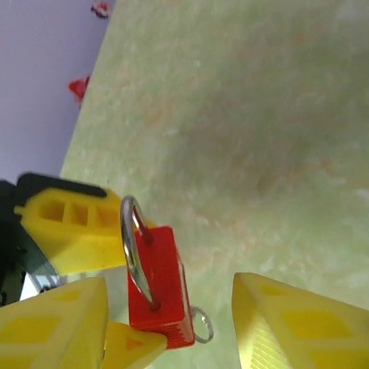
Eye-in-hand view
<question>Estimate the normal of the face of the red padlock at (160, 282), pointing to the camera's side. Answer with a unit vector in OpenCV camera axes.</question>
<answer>(-0.09, -0.54, -0.84)</answer>
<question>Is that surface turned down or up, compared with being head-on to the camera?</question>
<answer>up</answer>
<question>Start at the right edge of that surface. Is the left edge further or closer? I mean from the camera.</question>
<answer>further</answer>
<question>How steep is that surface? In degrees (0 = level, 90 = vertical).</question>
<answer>44°</answer>
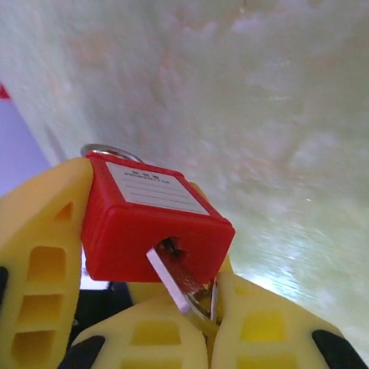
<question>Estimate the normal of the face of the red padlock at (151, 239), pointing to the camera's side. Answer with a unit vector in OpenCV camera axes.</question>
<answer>(0.30, 0.42, -0.86)</answer>
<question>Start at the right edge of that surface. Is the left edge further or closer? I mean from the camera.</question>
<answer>closer</answer>
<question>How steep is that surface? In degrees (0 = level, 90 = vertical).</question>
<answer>68°</answer>
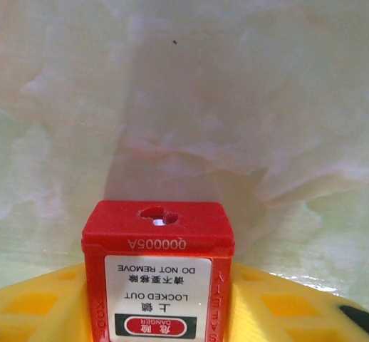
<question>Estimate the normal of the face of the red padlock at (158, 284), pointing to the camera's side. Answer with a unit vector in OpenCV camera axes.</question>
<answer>(0.07, 0.30, -0.95)</answer>
